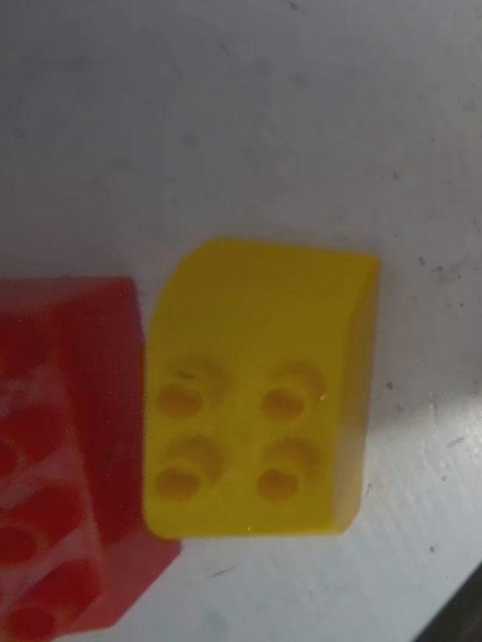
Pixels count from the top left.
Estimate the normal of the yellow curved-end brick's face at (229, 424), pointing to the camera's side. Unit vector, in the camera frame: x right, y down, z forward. [-0.40, 0.21, -0.89]
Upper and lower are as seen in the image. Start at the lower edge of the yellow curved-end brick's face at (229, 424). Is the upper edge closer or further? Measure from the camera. closer
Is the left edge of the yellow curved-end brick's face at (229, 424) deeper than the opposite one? yes
